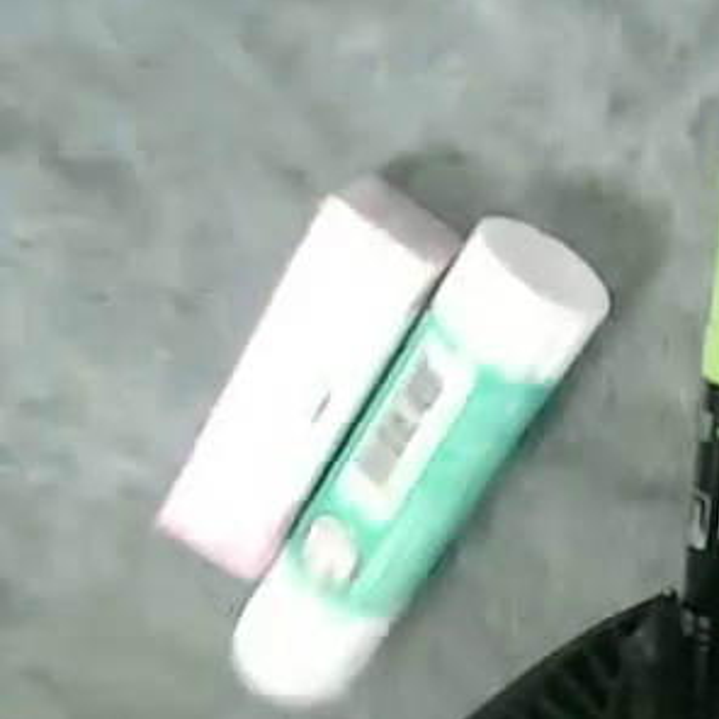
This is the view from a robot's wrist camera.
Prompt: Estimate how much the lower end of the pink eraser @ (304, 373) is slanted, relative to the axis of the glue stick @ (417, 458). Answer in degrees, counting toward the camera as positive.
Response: 0

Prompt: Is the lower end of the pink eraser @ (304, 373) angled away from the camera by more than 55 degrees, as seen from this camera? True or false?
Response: False

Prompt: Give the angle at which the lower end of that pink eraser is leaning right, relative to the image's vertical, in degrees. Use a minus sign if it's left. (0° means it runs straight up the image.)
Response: -30

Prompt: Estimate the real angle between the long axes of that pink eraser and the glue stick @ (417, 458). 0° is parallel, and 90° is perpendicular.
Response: 2 degrees

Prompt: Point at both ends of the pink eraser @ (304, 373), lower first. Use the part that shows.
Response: (197, 559) and (406, 196)

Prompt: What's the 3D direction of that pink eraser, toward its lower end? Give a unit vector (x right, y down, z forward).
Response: [-0.43, 0.76, 0.49]

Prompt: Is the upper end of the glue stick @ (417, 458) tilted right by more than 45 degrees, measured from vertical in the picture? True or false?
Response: False

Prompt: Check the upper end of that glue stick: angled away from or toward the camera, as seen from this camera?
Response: Toward the camera

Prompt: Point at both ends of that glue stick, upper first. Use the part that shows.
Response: (548, 235) and (275, 699)

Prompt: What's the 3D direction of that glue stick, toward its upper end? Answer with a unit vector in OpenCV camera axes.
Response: [0.40, -0.78, -0.49]

